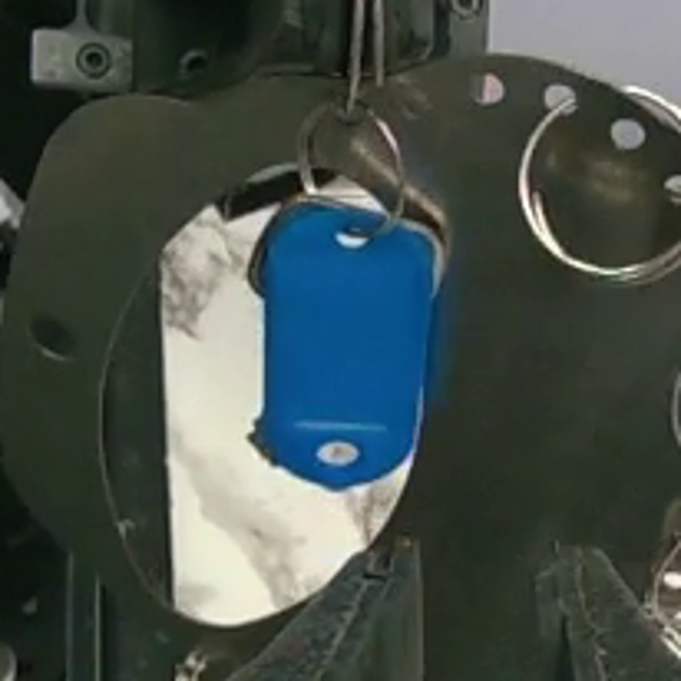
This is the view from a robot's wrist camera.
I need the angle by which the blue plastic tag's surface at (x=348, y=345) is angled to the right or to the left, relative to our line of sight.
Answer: 7 degrees to the left
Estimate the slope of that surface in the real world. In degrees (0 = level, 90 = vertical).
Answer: 62 degrees
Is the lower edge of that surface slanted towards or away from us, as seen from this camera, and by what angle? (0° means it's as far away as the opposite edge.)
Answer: 15 degrees away from us
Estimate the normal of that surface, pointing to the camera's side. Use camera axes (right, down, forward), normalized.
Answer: x=-0.13, y=0.25, z=-0.96
